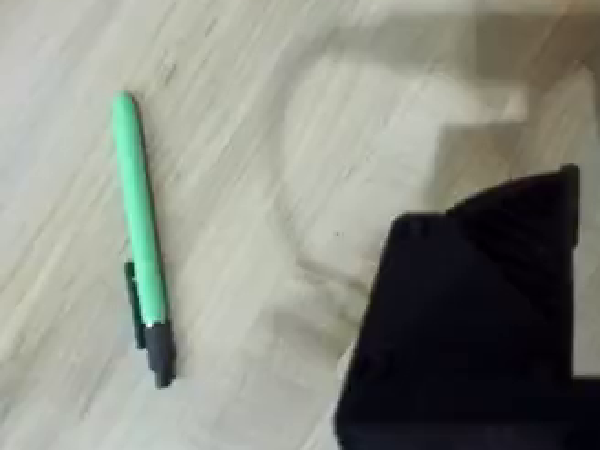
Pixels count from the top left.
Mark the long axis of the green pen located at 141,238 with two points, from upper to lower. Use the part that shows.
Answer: 124,92 and 159,387
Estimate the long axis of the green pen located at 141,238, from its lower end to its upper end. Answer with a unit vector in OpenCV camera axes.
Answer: x=-0.12, y=-0.99, z=-0.11
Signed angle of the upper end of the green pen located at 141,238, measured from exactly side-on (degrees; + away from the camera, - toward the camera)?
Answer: -6
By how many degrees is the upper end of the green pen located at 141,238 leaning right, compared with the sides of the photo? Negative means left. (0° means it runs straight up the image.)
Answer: -7
